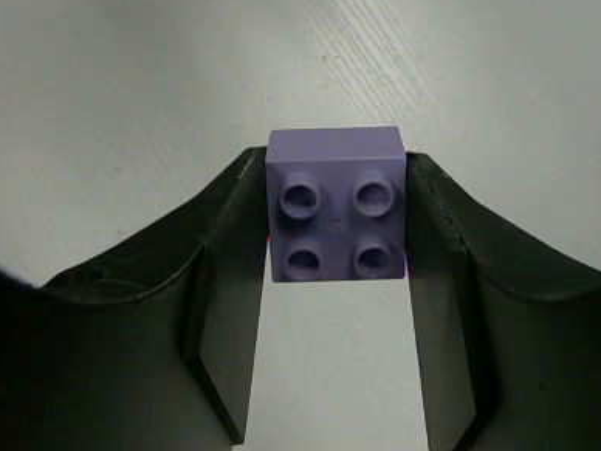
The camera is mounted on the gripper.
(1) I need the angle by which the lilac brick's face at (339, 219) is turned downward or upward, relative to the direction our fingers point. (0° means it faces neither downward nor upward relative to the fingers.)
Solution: 37 degrees up
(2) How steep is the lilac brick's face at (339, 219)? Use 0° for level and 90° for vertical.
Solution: 29 degrees
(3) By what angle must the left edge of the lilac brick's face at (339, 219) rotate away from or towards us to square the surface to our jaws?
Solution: turn it 3 degrees away from us
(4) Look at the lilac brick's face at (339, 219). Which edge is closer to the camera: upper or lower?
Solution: upper
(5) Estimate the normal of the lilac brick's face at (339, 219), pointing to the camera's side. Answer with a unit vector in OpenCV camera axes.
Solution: x=-0.02, y=0.42, z=-0.91
